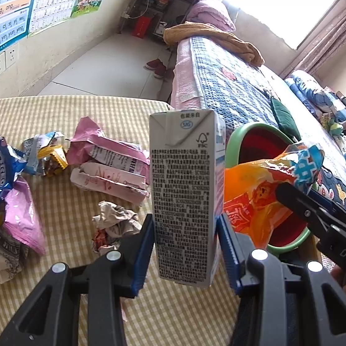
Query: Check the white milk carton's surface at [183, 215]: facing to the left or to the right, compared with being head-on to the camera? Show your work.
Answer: Normal (right, down, forward): x=-0.34, y=0.20, z=-0.92
Result: left
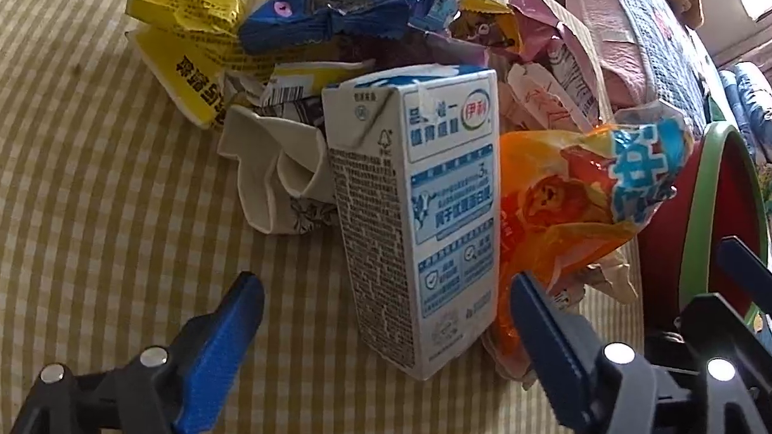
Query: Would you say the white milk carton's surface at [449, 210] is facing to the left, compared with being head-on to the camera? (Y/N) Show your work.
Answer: Normal (right, down, forward): x=0.65, y=0.25, z=-0.71
Result: N
